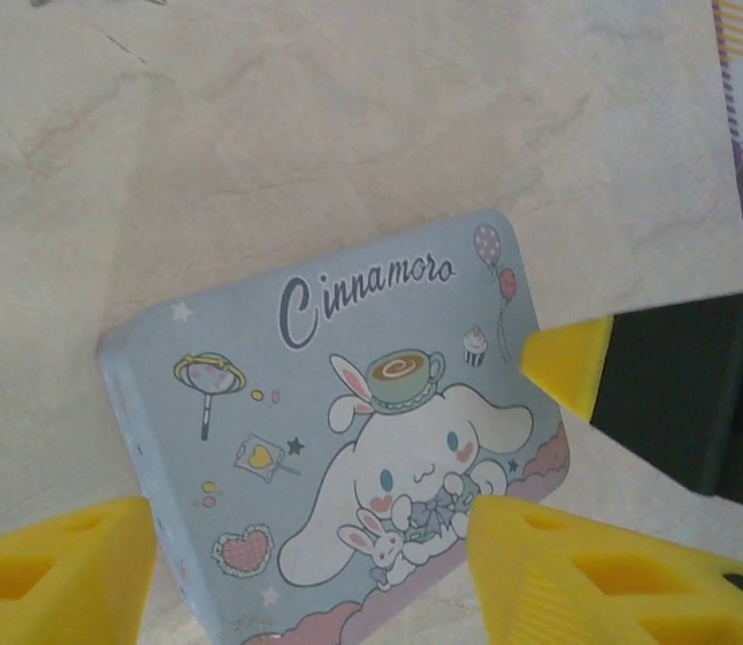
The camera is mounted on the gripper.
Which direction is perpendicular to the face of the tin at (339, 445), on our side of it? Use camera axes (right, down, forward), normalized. (0.61, -0.07, -0.79)
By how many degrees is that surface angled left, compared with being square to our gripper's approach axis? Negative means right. -35
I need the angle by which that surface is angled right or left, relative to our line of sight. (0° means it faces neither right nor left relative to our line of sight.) Right by 34 deg
